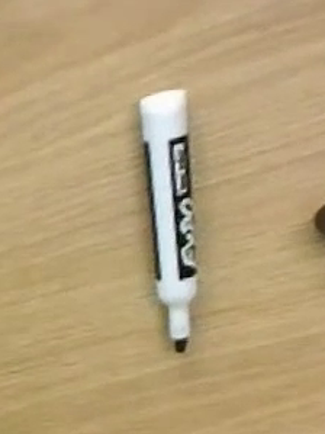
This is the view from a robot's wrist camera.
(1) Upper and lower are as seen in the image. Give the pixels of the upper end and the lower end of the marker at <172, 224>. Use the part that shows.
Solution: <162, 91> and <181, 352>
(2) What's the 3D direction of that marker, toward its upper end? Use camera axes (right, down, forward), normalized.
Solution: x=-0.13, y=-0.97, z=-0.23
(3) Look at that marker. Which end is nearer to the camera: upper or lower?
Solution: Upper
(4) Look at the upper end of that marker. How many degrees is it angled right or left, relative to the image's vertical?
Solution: 4° left
